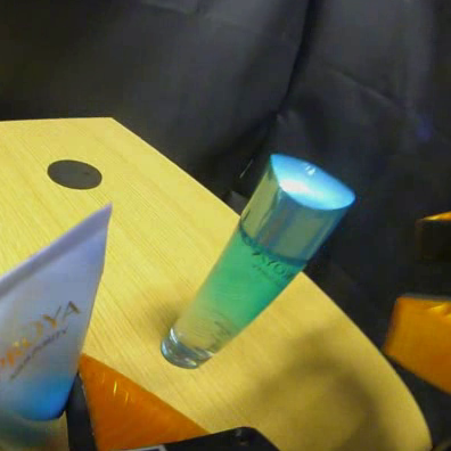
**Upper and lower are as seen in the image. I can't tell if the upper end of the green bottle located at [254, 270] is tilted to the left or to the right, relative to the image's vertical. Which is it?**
Right

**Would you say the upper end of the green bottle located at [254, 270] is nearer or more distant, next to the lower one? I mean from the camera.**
Nearer

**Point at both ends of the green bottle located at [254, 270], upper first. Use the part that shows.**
[320, 168] and [171, 362]

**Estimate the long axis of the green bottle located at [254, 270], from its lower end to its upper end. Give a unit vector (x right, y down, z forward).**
x=0.39, y=-0.74, z=-0.54

